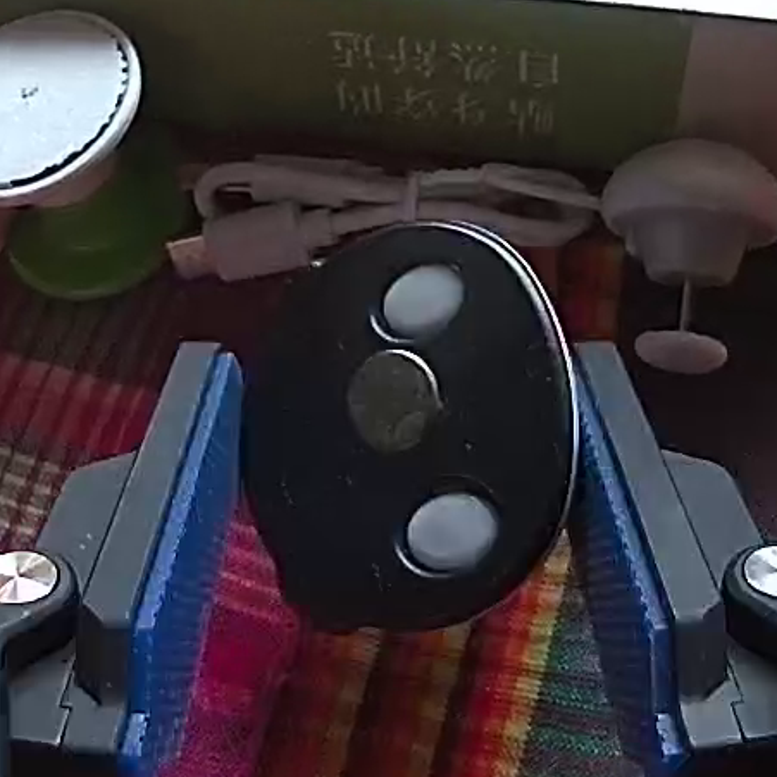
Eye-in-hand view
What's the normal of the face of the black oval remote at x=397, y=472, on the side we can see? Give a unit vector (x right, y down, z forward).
x=-0.30, y=-0.01, z=-0.95
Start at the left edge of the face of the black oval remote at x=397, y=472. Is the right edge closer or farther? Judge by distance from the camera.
closer
